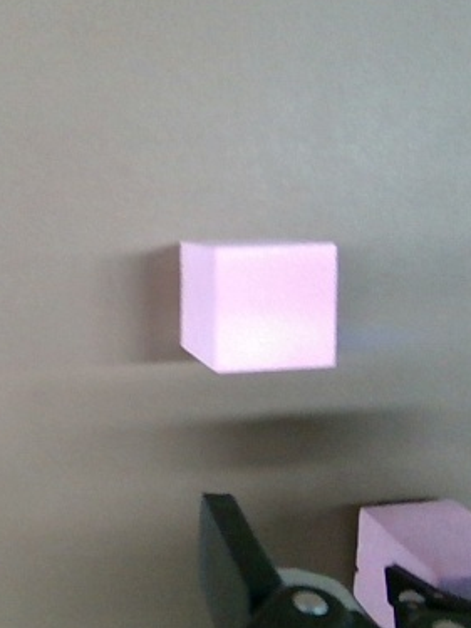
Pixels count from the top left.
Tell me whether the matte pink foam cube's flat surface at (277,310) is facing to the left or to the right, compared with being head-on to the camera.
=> right
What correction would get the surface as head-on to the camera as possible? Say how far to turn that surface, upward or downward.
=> turn it 6° up
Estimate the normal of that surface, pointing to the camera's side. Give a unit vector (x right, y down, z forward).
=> x=0.34, y=0.10, z=-0.94
